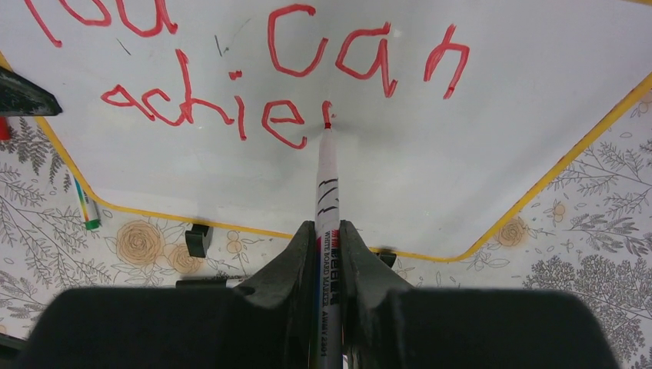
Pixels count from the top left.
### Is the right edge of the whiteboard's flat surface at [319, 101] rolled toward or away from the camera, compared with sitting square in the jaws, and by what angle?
toward by 5 degrees

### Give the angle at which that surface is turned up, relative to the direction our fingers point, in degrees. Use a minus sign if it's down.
-1

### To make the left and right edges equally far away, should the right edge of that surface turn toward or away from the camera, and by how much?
turn it away from the camera by 7 degrees

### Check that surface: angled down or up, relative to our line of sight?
down

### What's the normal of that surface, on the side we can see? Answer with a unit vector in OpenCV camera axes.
[-0.09, 0.77, -0.63]

